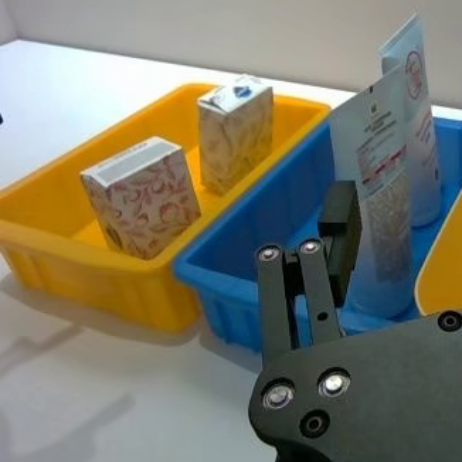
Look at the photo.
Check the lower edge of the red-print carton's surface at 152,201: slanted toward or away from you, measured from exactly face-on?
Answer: Away.
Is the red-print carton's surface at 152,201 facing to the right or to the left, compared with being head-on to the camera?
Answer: Right.
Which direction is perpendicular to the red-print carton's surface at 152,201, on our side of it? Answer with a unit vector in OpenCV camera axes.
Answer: [0.61, 0.45, -0.65]
